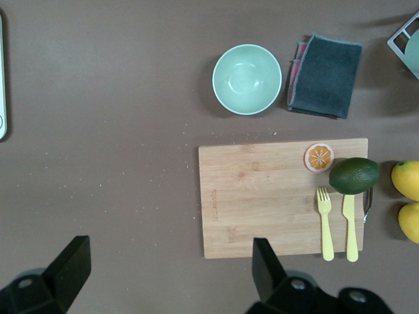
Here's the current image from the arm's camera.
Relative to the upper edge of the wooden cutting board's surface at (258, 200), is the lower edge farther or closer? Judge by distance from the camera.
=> farther
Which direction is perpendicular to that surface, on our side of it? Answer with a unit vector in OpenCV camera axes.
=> [0.04, 0.21, -0.98]
